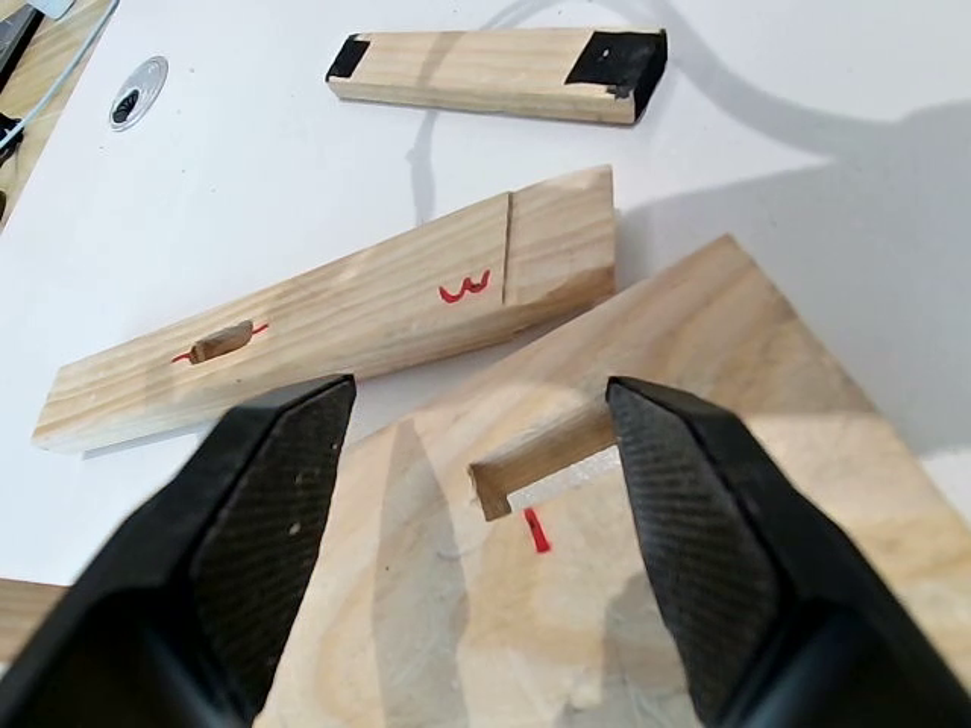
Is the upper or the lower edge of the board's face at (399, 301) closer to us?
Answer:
the lower edge
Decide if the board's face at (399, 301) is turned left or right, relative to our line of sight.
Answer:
left
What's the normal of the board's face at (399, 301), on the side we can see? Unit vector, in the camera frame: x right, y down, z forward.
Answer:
[-0.37, -0.35, -0.86]
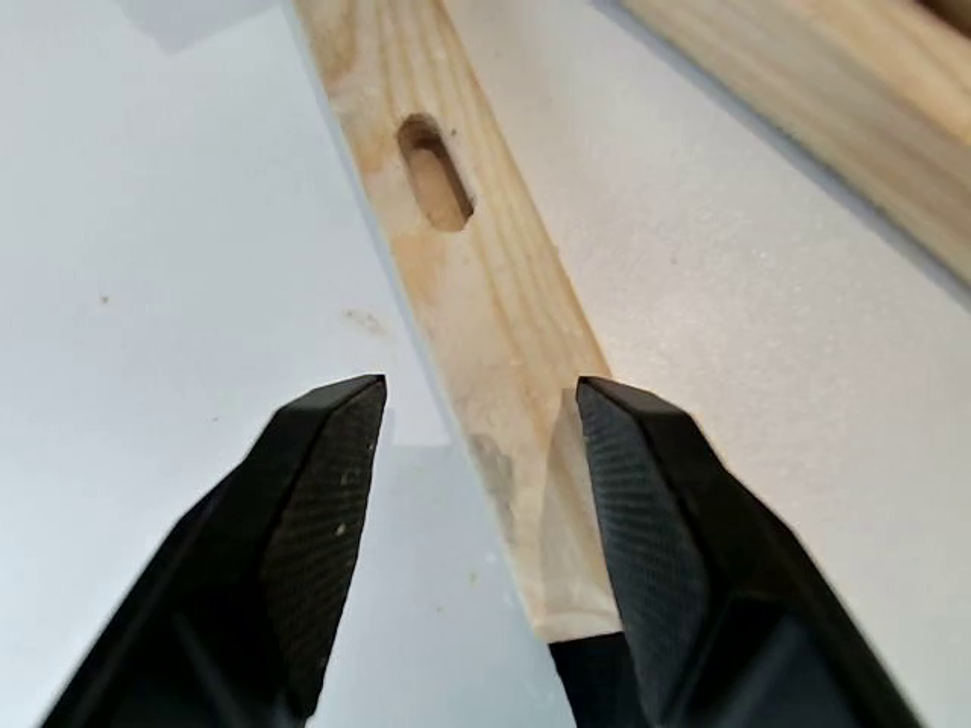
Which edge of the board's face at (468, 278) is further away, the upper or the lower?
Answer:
the upper edge
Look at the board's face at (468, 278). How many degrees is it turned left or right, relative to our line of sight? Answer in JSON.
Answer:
{"direction": "left", "degrees": 9}
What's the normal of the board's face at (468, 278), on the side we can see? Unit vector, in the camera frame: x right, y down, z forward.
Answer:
[-0.12, -0.15, -0.98]
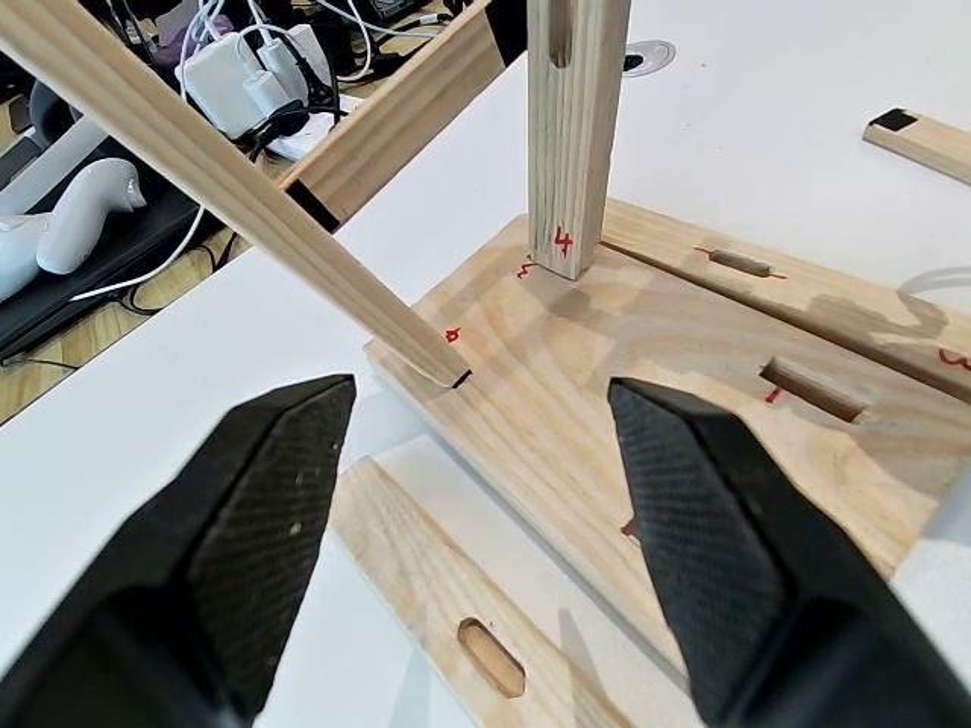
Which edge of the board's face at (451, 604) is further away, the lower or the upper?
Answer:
the upper edge
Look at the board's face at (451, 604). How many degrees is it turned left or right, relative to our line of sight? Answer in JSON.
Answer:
{"direction": "left", "degrees": 20}
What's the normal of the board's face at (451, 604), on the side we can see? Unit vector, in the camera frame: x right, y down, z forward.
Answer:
[-0.28, -0.56, -0.78]
